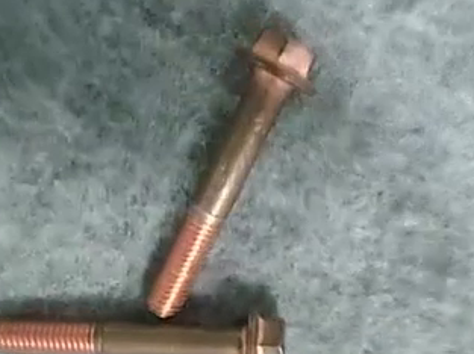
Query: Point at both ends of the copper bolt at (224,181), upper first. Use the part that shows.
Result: (295,39) and (157,315)
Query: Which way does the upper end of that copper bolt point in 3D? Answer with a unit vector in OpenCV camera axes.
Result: [0.45, -0.89, -0.09]
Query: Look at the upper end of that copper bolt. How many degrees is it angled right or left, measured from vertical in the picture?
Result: Right by 26 degrees
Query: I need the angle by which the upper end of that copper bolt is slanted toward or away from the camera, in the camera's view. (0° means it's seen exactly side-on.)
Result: Toward the camera by 6 degrees
